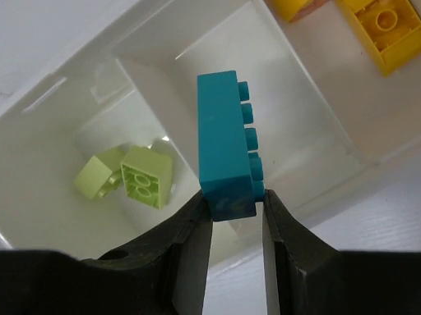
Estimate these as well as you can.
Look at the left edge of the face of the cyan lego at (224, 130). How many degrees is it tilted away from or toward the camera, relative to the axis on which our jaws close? Away from the camera by 5°
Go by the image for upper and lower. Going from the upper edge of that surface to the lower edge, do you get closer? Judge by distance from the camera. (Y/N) Y
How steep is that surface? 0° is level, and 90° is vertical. 51°
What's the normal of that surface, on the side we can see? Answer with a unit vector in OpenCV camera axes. (-0.18, -0.62, -0.76)
